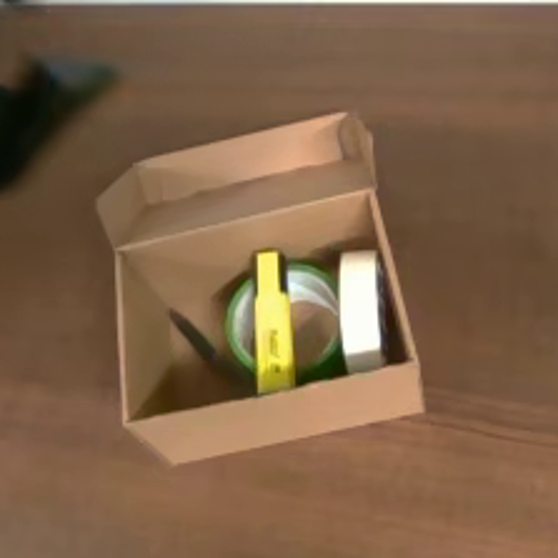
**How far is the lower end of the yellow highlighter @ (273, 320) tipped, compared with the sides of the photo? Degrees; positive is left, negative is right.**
-3

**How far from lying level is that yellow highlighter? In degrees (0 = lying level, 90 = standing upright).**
8 degrees.

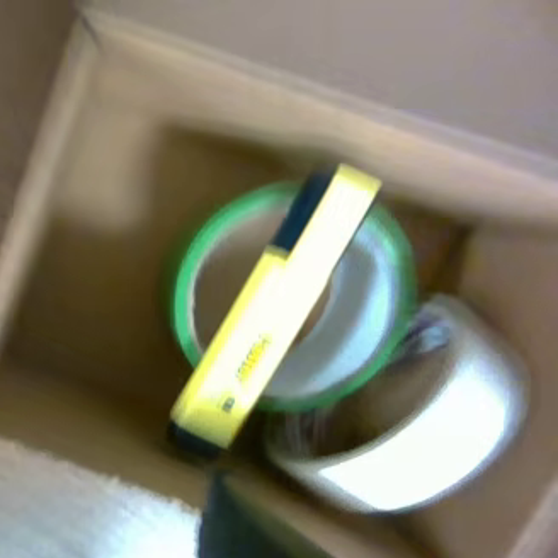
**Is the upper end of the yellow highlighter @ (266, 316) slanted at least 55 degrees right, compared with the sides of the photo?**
No.

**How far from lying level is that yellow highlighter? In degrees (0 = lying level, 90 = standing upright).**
2 degrees.

